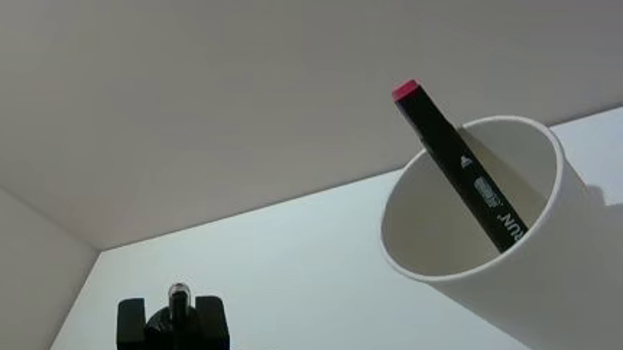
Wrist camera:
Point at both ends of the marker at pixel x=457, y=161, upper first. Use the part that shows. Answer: x=402, y=84 and x=516, y=244
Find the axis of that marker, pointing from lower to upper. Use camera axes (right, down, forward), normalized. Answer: (-0.55, -0.84, -0.04)
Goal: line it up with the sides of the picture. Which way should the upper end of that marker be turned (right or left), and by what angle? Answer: Turn it 36 deg right.
